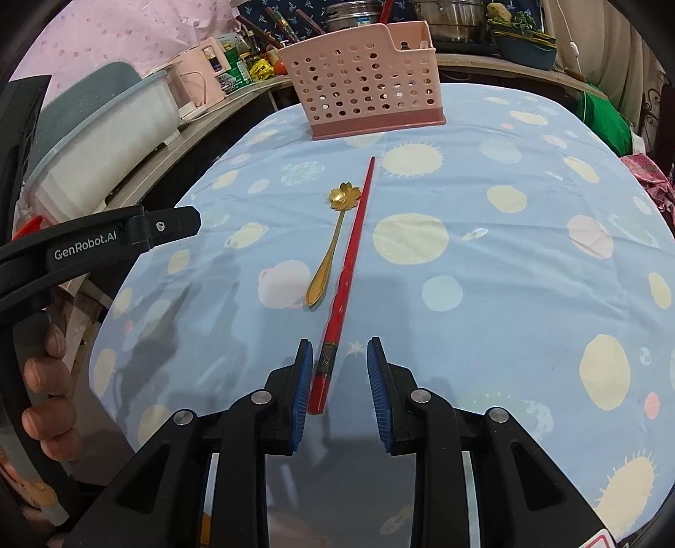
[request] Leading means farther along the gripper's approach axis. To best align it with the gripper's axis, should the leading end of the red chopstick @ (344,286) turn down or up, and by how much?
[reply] turn it 42° down
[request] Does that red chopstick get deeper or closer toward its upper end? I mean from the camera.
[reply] deeper
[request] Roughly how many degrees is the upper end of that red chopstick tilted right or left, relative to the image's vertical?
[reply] 13° right
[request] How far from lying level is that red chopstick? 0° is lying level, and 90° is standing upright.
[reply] 1°
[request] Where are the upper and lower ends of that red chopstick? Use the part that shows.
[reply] (373,156) and (314,415)
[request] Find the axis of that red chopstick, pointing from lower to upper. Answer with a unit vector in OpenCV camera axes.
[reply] (0.20, -0.80, 0.57)
